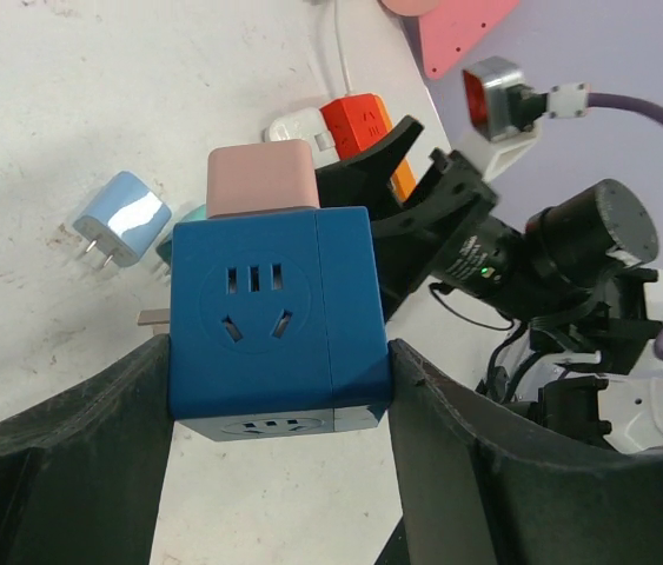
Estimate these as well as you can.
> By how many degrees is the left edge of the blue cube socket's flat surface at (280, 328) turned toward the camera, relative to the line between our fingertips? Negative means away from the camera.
-3
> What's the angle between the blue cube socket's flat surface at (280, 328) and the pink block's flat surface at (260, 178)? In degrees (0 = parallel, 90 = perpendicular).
5 degrees.
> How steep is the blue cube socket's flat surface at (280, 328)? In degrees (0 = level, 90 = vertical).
49 degrees.
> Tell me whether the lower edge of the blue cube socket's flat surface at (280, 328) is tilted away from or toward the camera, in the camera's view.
Toward.
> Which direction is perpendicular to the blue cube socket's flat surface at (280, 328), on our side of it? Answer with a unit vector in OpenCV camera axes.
x=0.00, y=-0.40, z=-0.92
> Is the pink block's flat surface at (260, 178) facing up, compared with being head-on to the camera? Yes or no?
Yes.
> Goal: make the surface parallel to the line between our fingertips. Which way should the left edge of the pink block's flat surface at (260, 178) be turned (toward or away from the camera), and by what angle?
Turn it 5 degrees toward the camera.
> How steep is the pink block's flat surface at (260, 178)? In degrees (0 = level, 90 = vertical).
51 degrees.
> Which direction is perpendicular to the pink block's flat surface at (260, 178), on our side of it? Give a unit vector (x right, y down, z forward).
x=-0.03, y=-0.47, z=-0.88
